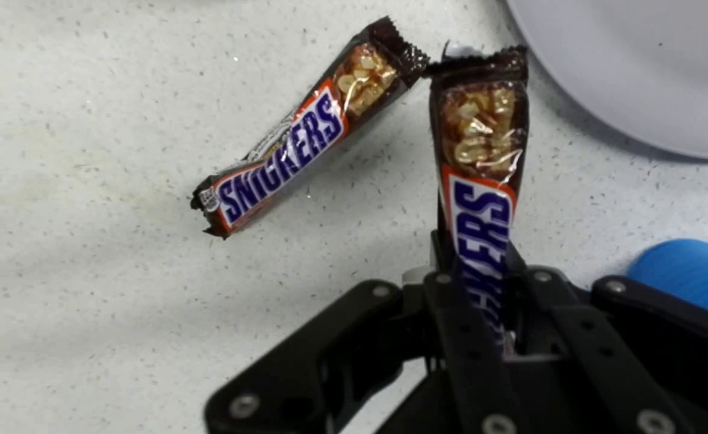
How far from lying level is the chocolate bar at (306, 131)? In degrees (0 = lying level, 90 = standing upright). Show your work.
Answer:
Ends: right (409, 34); left (202, 228)
Axis, left to right (right, down, forward): (0.73, -0.62, -0.28)
Up: (-0.09, 0.41, -0.91)
Result: 4°
